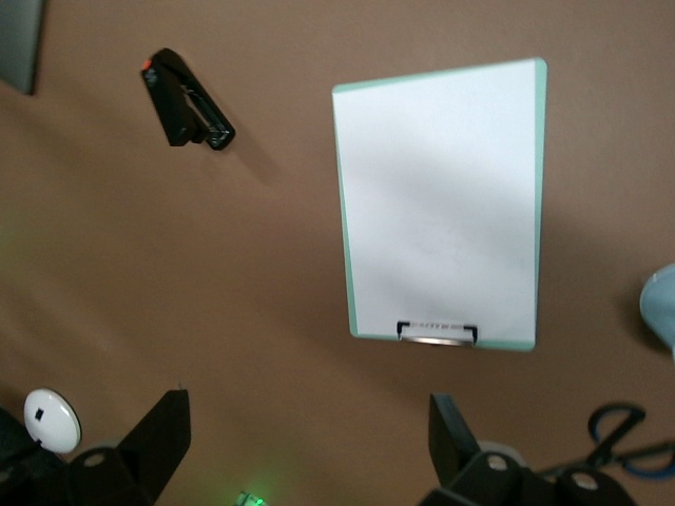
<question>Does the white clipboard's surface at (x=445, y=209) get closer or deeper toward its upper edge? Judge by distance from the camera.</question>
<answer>closer</answer>
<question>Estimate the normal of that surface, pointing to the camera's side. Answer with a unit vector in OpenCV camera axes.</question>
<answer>[-0.34, 0.24, -0.91]</answer>
